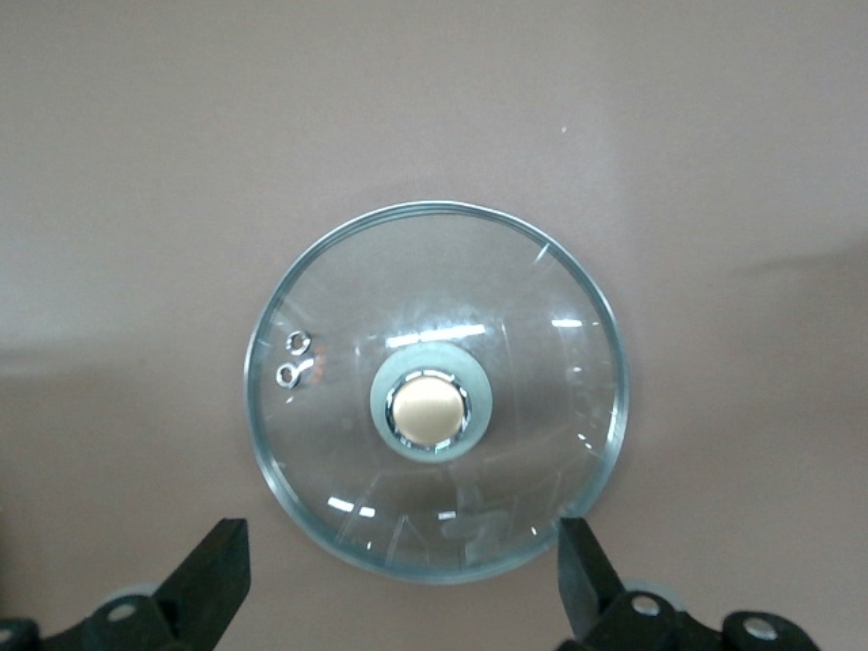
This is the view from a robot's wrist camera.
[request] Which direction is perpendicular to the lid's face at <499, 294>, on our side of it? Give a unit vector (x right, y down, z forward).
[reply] x=-0.03, y=0.01, z=-1.00
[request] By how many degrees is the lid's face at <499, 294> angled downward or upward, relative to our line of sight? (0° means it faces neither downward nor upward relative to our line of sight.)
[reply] 3° up
